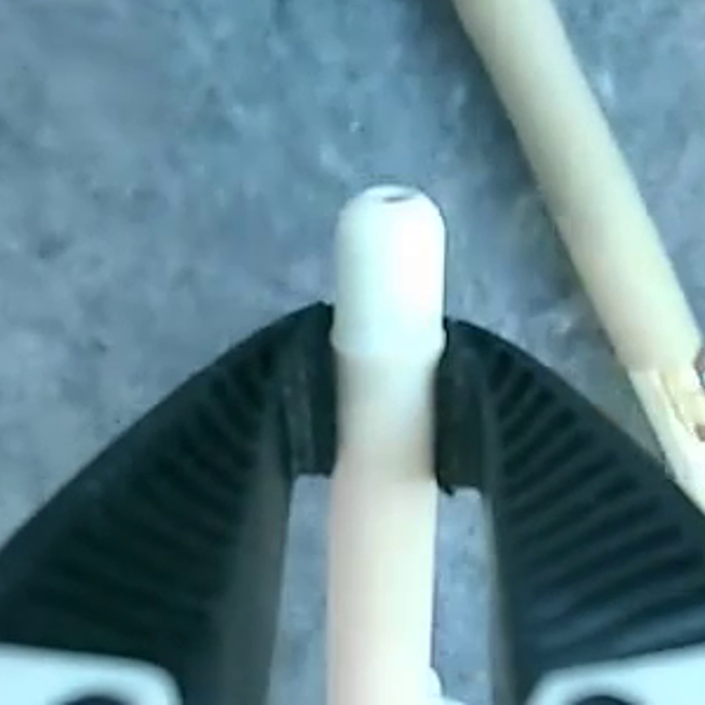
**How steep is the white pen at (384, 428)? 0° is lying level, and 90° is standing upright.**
2°

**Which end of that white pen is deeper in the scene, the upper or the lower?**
Lower

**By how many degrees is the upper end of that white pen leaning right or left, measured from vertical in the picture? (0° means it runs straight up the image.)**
0°

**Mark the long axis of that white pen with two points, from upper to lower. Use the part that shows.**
(385, 186) and (383, 704)

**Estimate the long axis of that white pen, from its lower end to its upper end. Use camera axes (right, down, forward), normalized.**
(-0.01, -0.93, -0.38)

